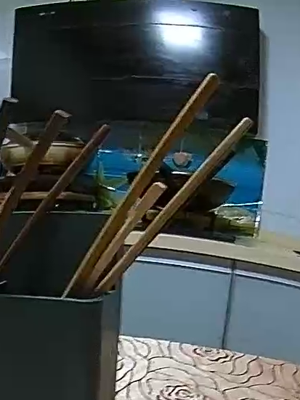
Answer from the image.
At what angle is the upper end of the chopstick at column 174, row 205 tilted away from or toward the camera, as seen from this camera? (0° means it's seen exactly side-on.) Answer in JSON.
{"direction": "away", "degrees": 7}

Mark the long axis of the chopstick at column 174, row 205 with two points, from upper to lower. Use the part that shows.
column 252, row 120 and column 98, row 295

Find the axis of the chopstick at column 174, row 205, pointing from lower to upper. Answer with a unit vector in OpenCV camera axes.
x=0.63, y=-0.77, z=0.09

